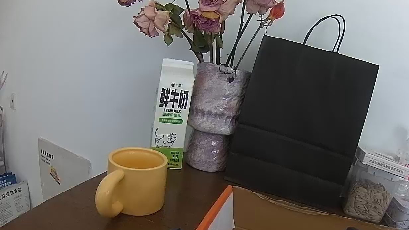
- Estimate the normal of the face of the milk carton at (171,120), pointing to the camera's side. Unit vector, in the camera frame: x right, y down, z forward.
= [0.25, 0.18, -0.95]
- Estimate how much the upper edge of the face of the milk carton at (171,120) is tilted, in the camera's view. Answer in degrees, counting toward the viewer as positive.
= 11
